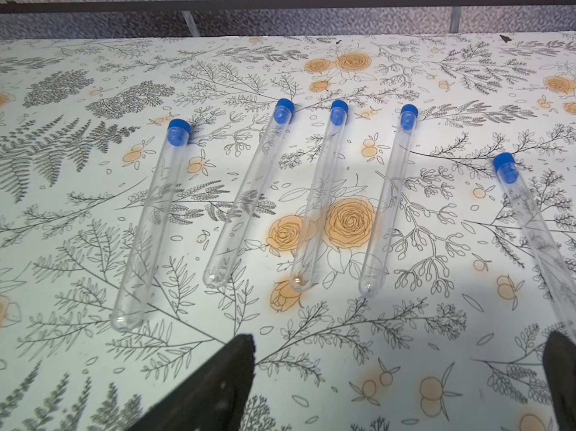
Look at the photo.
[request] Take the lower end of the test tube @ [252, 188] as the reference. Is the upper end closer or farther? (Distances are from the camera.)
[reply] Farther.
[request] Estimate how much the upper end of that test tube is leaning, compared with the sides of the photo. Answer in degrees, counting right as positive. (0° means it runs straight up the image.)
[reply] 22
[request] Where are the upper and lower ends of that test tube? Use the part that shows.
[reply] [288, 99] and [212, 288]
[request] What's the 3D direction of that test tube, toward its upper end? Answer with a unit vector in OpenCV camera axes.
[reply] x=0.23, y=-0.83, z=0.51
